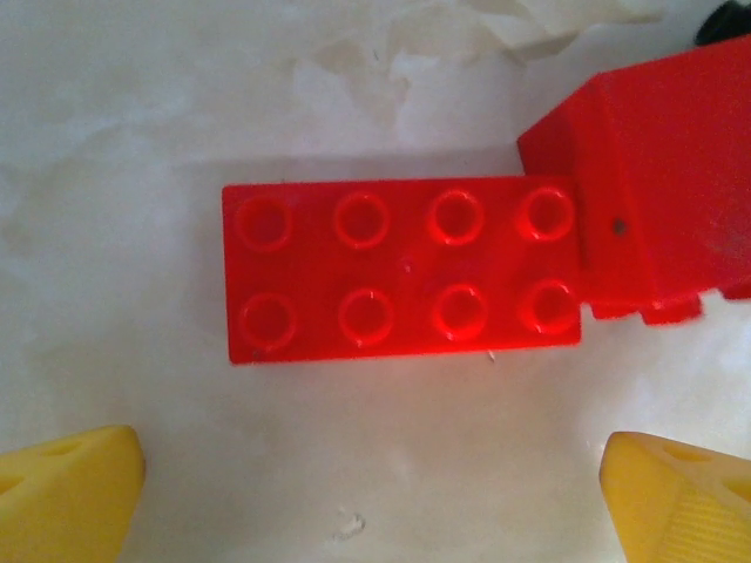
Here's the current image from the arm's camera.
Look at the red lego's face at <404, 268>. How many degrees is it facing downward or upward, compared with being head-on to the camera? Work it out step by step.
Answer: Normal (right, down, forward): [0.08, 0.00, -1.00]
Result: Up by 1°
